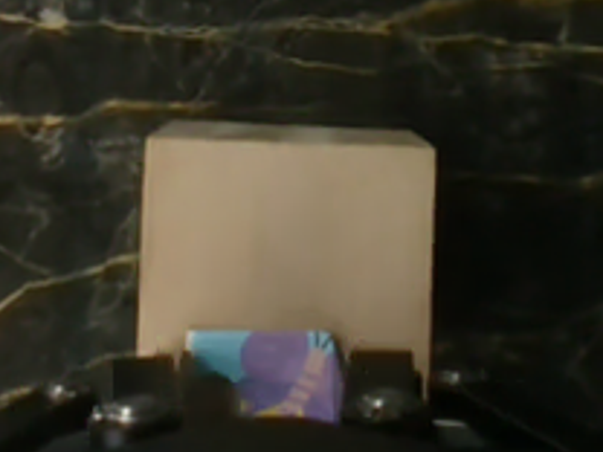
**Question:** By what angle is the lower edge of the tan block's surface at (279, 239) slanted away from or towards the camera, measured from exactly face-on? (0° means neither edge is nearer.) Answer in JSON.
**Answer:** {"direction": "away", "degrees": 8}

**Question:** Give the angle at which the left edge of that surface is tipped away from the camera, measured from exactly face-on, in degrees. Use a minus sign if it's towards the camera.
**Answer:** 1

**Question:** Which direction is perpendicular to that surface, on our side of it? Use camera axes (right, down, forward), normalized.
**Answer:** x=0.00, y=0.13, z=-0.99

